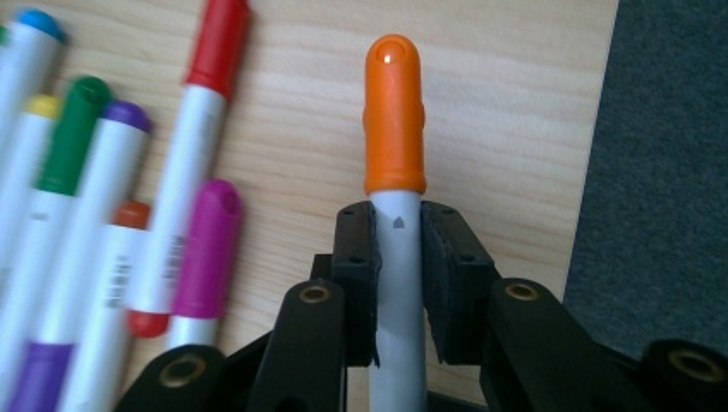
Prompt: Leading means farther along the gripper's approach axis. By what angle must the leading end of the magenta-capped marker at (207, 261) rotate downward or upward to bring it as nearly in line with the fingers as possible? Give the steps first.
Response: Ends: upper (223, 180); lower (189, 348)
Axis, lower to upper (right, down, forward): (0.14, -0.98, 0.14)
Fingers: (-0.01, -0.31, 0.95)
Result: Turn it downward by 64 degrees

